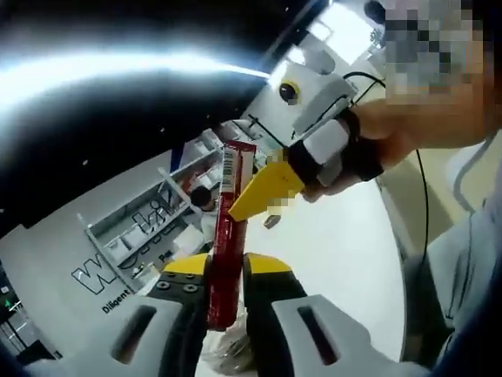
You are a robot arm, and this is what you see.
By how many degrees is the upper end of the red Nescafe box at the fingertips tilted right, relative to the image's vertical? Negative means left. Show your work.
Ends: upper <237, 141>; lower <221, 330>
Result: 5
